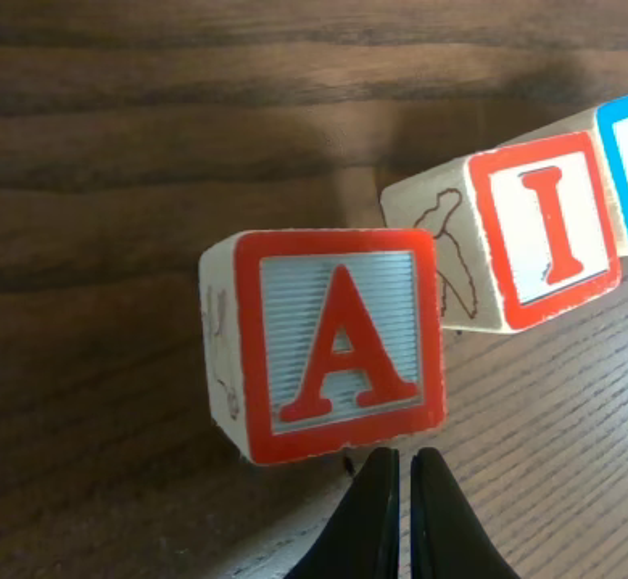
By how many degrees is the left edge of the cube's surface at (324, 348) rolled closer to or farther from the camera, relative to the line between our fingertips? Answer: Closer by 28 degrees
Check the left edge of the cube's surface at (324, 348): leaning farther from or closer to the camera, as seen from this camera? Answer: Closer
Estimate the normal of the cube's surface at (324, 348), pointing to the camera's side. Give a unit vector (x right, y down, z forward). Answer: [0.31, -0.01, -0.95]
